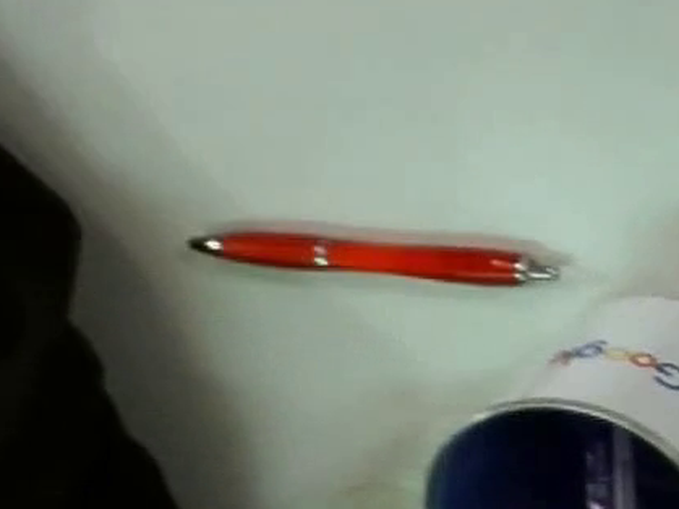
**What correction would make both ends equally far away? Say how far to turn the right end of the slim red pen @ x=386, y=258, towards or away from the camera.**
turn it 30° away from the camera

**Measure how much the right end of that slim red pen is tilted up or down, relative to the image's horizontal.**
5° down

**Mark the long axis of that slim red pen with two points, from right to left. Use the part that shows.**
x=559, y=273 and x=190, y=242

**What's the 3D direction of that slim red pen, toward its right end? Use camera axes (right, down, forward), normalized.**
x=0.85, y=0.07, z=-0.52

